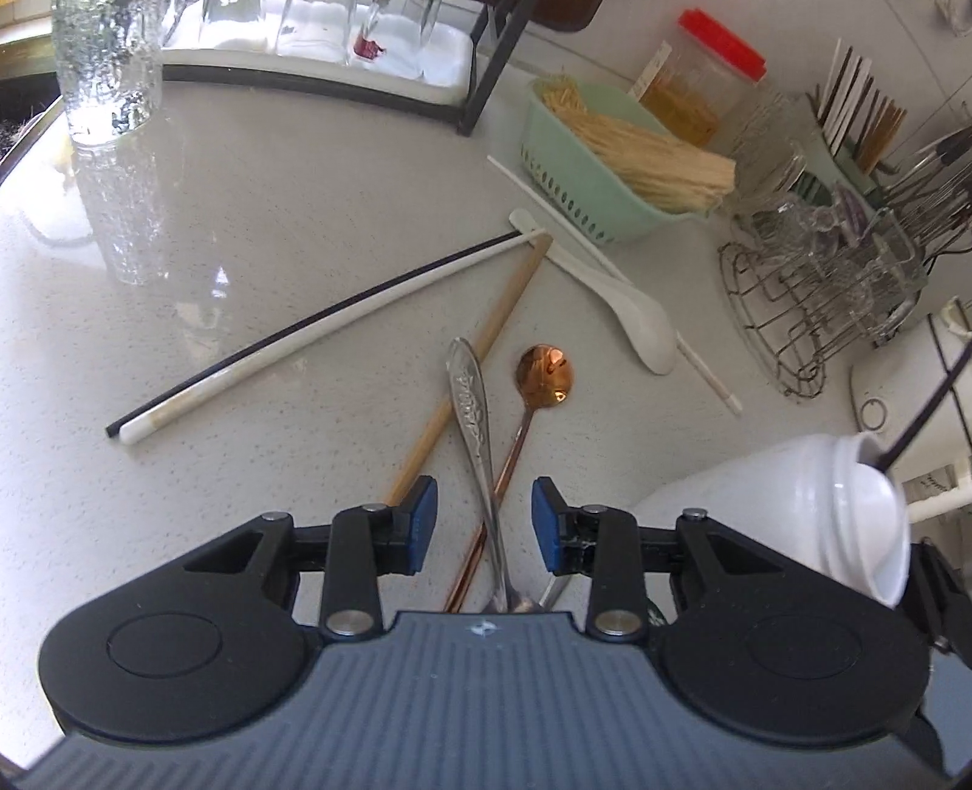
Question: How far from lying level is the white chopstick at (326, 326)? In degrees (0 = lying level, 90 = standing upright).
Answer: 0°.

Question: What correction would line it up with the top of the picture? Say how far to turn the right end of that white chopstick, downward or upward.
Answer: Turn it down by 26°.

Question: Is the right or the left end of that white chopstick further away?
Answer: Right.

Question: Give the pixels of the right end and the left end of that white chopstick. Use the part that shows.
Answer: (545, 230) and (120, 441)

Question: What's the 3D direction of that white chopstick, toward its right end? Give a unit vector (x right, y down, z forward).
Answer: [0.71, -0.48, 0.52]

